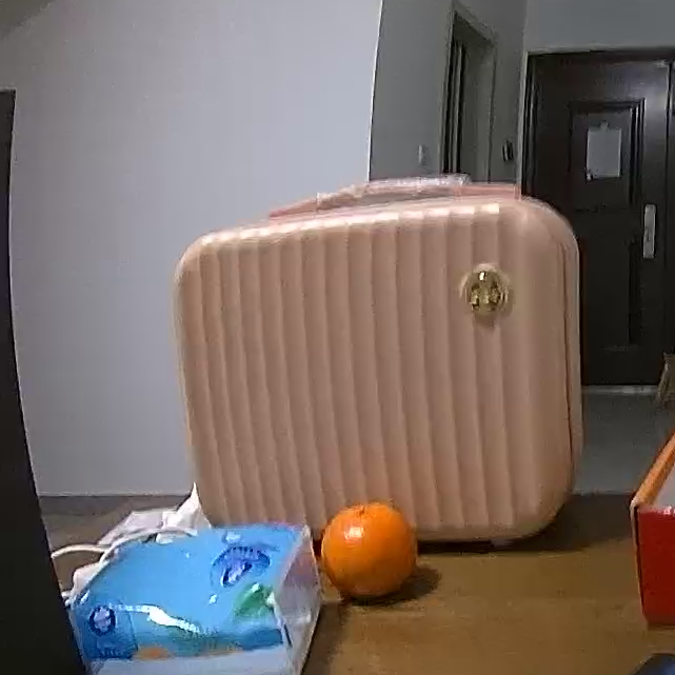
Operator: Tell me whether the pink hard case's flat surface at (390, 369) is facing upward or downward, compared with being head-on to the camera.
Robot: Downward.
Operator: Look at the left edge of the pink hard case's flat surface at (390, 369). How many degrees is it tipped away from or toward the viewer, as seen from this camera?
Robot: Away from the viewer by 20 deg.
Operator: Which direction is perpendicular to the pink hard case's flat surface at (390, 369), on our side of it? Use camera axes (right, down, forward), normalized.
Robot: x=-0.40, y=0.12, z=-0.91
